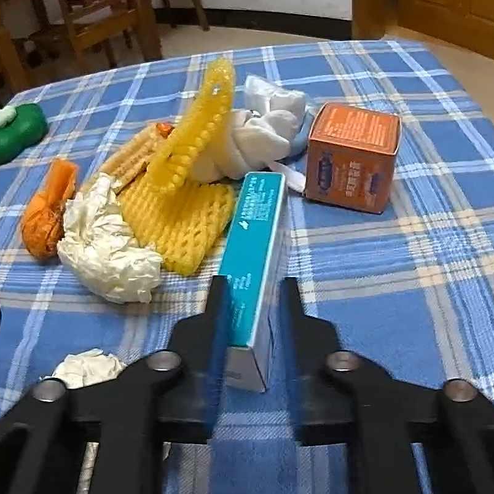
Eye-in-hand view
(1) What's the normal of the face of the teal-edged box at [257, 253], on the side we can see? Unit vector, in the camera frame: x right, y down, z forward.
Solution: (-0.11, -0.63, -0.77)
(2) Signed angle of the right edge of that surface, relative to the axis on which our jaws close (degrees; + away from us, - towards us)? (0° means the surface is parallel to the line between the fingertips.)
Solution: -6
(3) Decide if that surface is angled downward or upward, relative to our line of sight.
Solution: upward
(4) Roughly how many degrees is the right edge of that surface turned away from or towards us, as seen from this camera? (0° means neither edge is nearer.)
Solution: 7° towards us
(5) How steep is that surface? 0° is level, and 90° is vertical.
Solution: 2°
